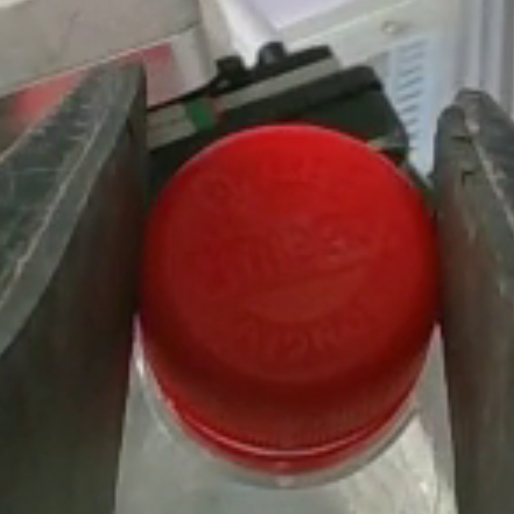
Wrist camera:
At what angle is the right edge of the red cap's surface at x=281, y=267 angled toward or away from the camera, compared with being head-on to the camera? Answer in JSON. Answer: {"direction": "away", "degrees": 1}
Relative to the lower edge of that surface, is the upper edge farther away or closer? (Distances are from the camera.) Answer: farther away
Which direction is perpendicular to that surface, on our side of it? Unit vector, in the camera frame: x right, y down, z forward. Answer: [0.00, -0.18, -0.98]
